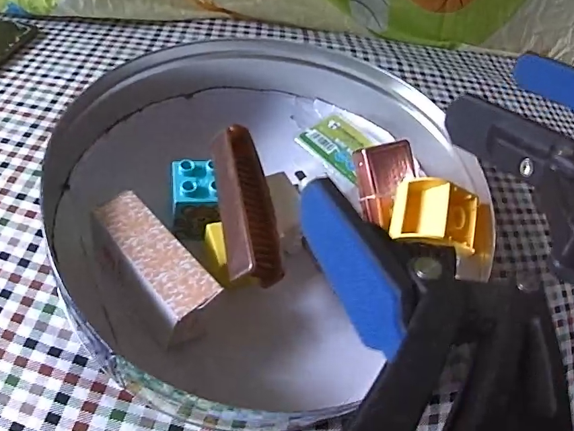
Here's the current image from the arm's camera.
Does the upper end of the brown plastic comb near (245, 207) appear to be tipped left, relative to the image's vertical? Yes
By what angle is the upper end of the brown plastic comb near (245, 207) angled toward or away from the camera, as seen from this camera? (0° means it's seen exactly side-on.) 32° away from the camera
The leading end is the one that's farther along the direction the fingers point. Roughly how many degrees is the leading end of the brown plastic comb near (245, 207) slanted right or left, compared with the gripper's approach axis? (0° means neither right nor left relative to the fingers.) 1° right
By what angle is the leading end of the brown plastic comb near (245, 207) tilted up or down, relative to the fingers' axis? 23° up
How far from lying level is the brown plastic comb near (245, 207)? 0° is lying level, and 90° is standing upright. 6°
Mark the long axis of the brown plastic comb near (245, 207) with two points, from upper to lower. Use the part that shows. (228, 126) and (260, 288)
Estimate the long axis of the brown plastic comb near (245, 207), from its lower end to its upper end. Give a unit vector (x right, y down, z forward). (-0.24, -0.85, 0.47)
